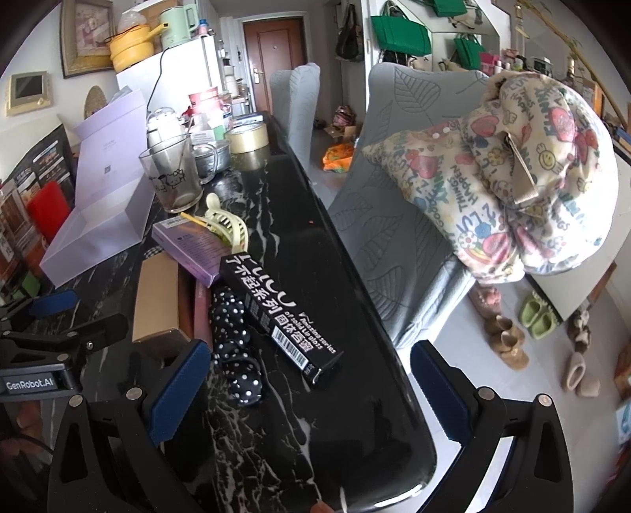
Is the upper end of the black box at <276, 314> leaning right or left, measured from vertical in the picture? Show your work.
Ends: upper <227, 253>; lower <327, 372>
Result: Left.
